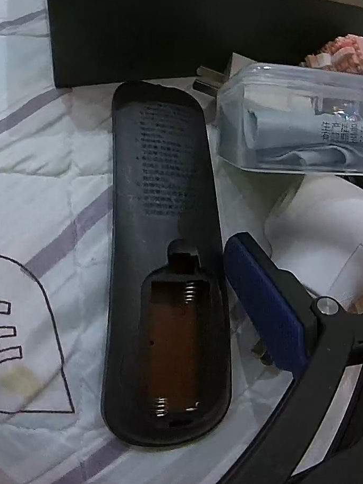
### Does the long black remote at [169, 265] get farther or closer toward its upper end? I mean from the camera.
Farther

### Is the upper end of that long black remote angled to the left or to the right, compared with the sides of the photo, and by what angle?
3 degrees to the left

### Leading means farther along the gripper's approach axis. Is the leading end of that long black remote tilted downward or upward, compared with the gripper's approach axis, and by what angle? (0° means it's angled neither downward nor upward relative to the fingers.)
40 degrees upward

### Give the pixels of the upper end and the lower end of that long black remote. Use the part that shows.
[150, 79] and [169, 448]

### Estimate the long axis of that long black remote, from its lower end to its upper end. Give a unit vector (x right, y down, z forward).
[-0.10, -0.95, 0.30]

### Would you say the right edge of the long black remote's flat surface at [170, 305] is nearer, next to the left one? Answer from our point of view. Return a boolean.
False

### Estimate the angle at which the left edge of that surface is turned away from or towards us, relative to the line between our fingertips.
2 degrees towards us

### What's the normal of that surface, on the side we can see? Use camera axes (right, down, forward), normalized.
[0.30, -0.30, -0.90]

